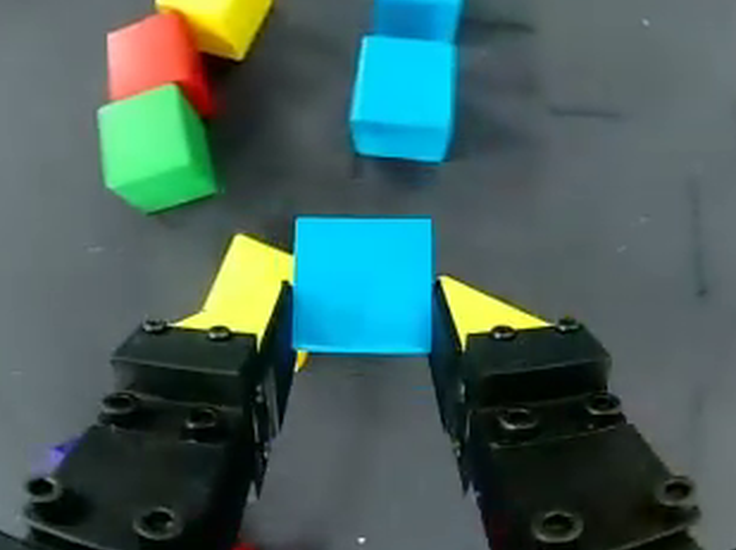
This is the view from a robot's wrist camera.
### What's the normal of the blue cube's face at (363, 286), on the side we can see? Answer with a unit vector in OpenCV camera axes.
[0.00, -0.13, -0.99]

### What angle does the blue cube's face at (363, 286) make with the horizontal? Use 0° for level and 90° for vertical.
3 degrees

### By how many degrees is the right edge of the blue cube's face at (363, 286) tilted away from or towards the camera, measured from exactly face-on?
towards by 1 degree

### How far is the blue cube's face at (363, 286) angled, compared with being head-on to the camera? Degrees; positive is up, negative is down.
6

